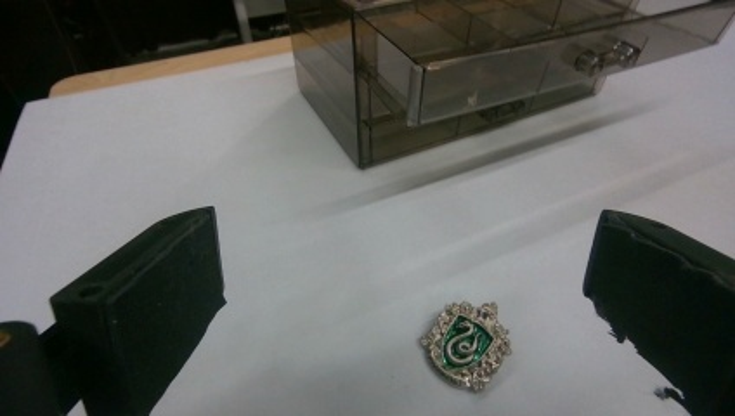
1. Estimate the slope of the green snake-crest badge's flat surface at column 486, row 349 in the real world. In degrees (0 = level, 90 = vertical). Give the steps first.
Normal (right, down, forward): (-0.32, -0.45, -0.84)
Up: (-0.02, -0.70, -0.71)
Result: 24 deg
